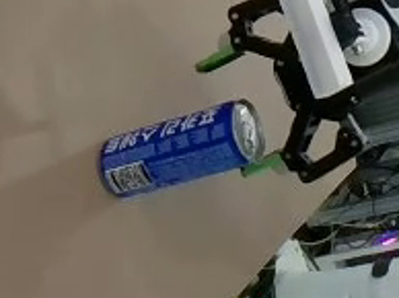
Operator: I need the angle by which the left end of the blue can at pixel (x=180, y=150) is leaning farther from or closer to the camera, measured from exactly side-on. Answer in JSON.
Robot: {"direction": "farther", "degrees": 29}
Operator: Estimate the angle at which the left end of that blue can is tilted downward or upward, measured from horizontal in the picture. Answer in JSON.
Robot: {"direction": "down", "degrees": 16}
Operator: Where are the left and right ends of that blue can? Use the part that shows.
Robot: (x=100, y=174) and (x=261, y=128)
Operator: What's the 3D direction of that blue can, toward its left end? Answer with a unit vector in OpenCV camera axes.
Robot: (-0.86, 0.23, 0.45)
